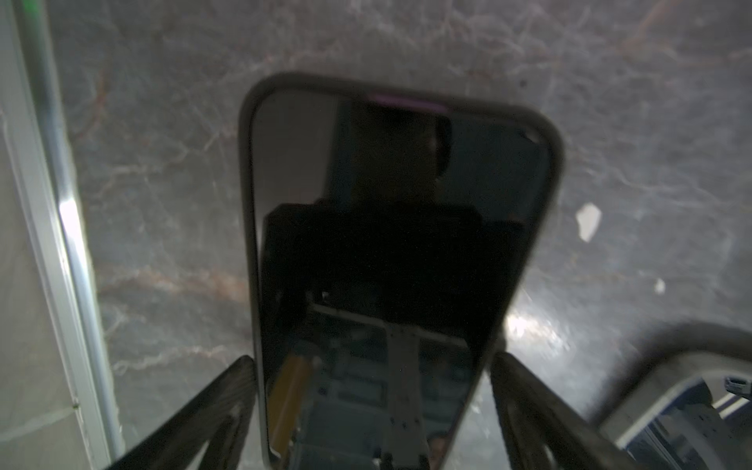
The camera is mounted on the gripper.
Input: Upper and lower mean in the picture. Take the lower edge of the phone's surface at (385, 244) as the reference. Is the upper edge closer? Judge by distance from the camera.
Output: yes
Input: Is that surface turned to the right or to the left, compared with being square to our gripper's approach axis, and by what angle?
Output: left by 3°
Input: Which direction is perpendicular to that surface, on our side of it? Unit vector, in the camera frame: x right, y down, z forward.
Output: x=-0.03, y=0.41, z=-0.91
